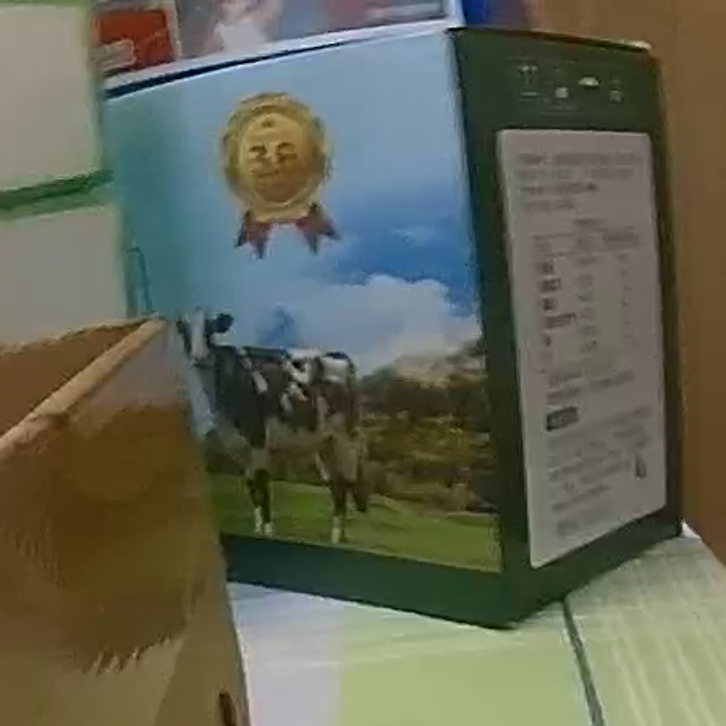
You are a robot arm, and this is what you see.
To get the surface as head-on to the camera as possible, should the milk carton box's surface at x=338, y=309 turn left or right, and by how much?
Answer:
Turn it right by 39°
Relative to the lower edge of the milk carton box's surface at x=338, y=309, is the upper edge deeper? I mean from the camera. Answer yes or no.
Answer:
No
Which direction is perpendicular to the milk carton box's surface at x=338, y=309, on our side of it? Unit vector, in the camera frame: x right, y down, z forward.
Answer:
(-0.61, 0.19, -0.77)
